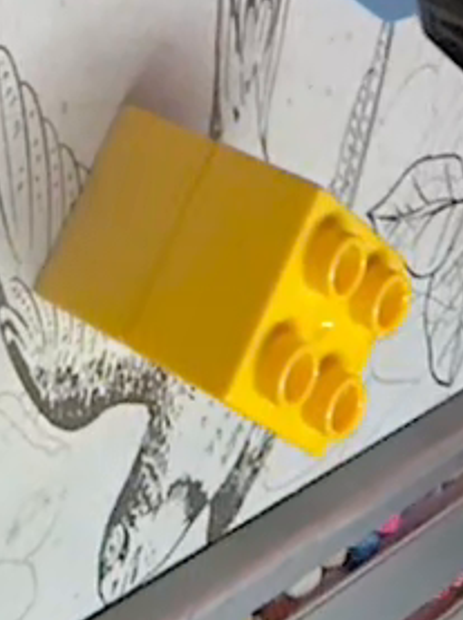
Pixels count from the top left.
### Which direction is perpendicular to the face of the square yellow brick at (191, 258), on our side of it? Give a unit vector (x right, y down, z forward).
[-0.48, -0.20, -0.86]

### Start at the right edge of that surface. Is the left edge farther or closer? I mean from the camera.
Farther.

